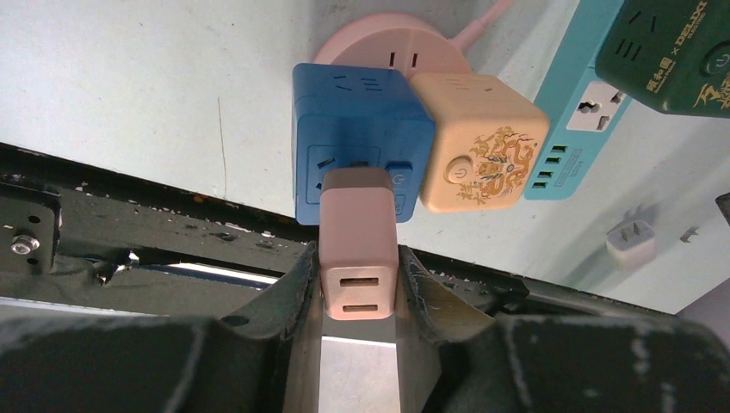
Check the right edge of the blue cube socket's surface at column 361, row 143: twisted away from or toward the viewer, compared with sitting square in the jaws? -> away
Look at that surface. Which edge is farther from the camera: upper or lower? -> lower
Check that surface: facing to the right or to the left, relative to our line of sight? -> right
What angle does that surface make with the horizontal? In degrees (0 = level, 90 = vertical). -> 2 degrees
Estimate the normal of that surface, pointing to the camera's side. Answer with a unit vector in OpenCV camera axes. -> x=0.17, y=0.61, z=-0.77
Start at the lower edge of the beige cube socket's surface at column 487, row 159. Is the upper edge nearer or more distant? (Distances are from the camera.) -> nearer
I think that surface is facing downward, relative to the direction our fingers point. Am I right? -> no
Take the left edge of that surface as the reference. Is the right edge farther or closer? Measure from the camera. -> farther
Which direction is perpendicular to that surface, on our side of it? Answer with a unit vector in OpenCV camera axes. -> x=0.24, y=0.62, z=-0.75
